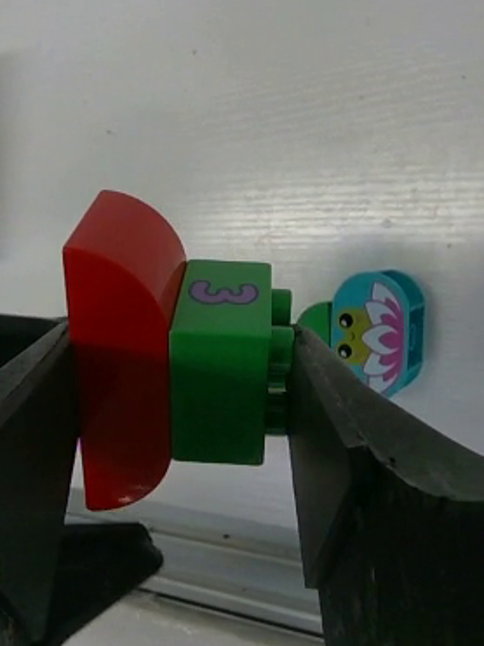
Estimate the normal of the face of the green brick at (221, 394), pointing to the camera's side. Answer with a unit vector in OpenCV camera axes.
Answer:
[-0.07, 0.49, -0.87]
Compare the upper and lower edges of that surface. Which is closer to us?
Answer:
upper
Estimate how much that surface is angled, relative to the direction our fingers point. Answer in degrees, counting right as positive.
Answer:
-6
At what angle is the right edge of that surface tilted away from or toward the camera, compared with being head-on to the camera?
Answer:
toward by 7 degrees
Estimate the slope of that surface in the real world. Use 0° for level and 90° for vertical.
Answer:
32 degrees
